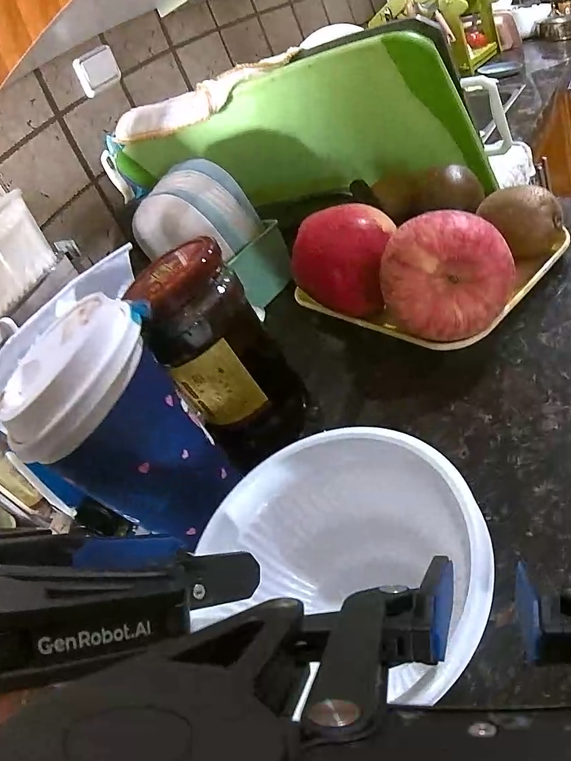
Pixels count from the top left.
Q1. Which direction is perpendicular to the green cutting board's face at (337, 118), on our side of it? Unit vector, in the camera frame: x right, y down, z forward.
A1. x=-0.24, y=0.93, z=-0.28

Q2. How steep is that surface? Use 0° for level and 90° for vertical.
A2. 70°.

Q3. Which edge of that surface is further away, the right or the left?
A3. The left edge.

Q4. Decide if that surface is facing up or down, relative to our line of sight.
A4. Down.

